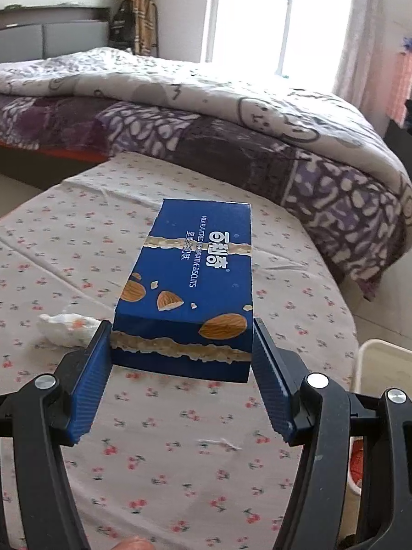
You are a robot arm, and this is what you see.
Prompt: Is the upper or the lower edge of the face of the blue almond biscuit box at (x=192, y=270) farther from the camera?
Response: the upper edge

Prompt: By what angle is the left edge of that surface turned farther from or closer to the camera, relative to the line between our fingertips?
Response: farther from the camera by 2 degrees

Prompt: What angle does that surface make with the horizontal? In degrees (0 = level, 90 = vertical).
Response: 6 degrees

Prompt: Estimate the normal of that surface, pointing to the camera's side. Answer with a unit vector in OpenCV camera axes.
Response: [0.04, -0.71, -0.71]

